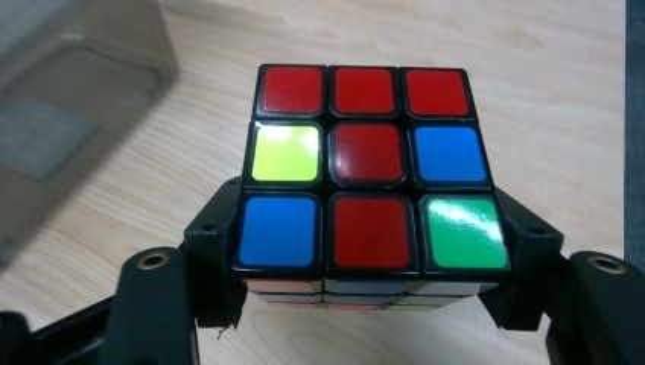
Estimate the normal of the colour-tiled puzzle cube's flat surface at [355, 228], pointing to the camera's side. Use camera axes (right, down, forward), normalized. (-0.01, -0.45, -0.89)
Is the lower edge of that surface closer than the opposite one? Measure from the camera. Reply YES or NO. YES
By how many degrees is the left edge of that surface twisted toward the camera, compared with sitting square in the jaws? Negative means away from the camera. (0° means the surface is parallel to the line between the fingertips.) -1
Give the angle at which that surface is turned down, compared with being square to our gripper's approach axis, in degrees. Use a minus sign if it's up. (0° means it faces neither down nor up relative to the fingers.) -45
